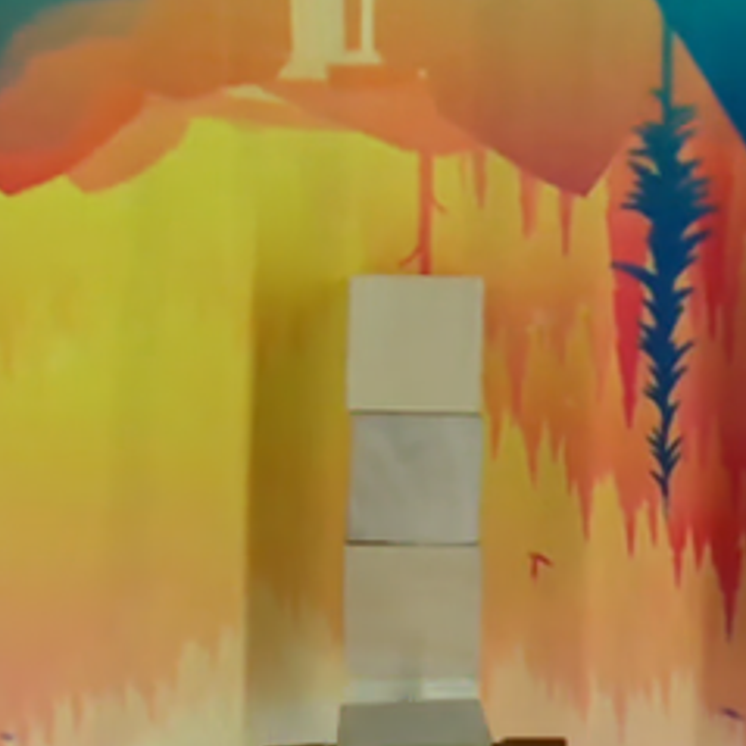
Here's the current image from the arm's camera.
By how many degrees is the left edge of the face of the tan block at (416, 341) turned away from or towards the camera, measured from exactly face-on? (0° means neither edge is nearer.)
2° towards
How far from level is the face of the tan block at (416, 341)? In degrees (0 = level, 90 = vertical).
4°
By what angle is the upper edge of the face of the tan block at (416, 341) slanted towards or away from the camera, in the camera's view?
2° away
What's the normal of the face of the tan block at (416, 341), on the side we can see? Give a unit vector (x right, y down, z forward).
x=0.01, y=-0.02, z=-1.00
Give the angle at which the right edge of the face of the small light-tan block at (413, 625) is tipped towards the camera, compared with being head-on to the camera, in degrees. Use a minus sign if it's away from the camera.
-2
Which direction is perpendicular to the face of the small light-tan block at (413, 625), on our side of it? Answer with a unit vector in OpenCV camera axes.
x=0.00, y=0.04, z=-1.00
